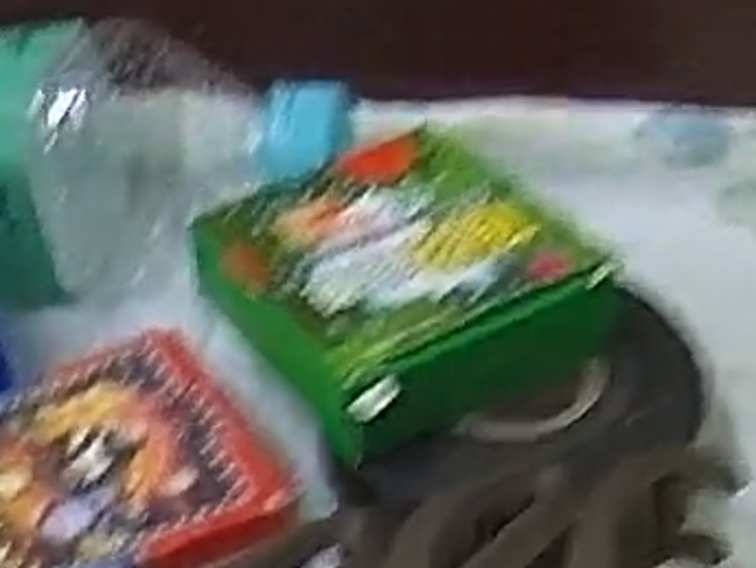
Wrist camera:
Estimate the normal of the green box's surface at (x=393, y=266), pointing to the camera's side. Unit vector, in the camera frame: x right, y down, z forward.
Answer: [-0.09, -0.80, -0.59]
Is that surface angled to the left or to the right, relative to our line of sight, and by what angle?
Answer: 8° to the left
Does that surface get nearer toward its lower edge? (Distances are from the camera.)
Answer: Yep
